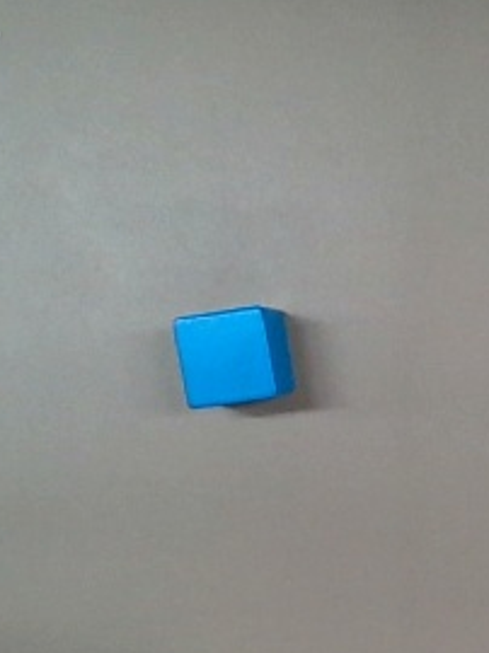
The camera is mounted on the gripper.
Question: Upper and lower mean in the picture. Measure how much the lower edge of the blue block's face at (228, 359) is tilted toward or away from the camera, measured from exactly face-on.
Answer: Toward the camera by 1°

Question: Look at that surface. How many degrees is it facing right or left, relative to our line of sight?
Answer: Left by 15°

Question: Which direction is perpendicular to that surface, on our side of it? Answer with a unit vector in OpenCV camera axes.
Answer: (-0.24, -0.06, -0.97)

